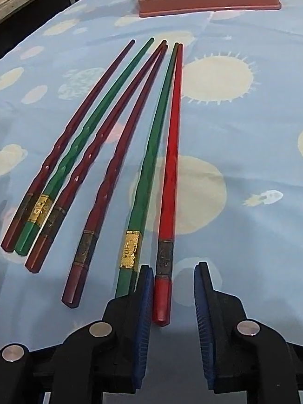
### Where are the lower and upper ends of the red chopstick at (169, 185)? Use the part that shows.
(160, 326) and (180, 45)

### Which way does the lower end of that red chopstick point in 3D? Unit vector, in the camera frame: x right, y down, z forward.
[-0.09, 0.84, -0.54]

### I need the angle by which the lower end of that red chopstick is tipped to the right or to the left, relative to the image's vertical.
4 degrees left

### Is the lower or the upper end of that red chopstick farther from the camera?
upper

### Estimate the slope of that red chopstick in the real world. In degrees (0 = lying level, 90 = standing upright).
0 degrees

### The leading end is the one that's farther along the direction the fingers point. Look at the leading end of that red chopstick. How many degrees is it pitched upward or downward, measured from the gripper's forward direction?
43 degrees up

